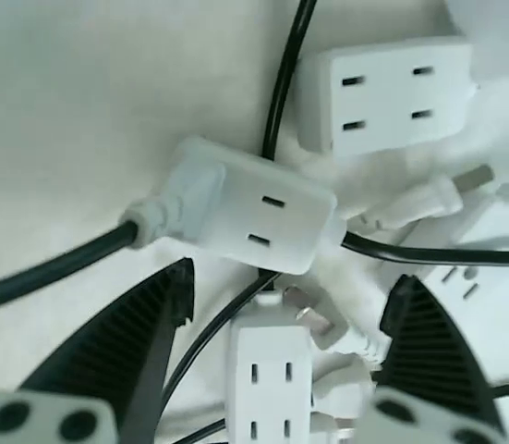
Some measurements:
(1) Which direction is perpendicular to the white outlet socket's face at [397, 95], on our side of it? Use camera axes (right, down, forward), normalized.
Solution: [0.29, 0.26, -0.92]
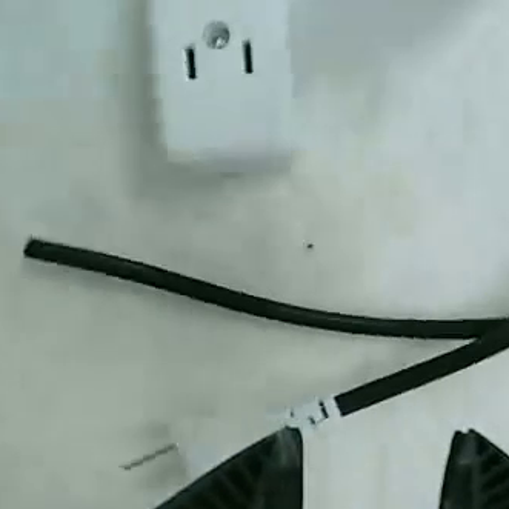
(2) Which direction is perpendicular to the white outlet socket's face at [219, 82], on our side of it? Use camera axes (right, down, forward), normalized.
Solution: [-0.16, -0.07, -0.98]
